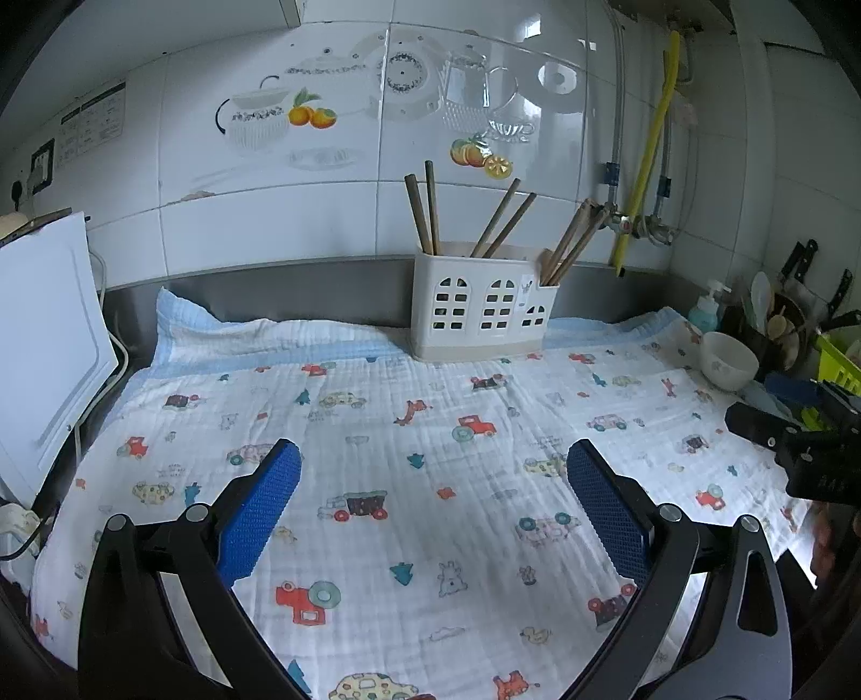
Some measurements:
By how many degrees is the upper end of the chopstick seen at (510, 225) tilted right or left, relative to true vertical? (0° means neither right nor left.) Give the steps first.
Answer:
Ends: upper (535, 193); lower (484, 259)
Axis, lower to upper (right, down, forward): [0.54, -0.70, -0.47]
Up: [0.06, -0.86, -0.50]
Result: right by 29 deg
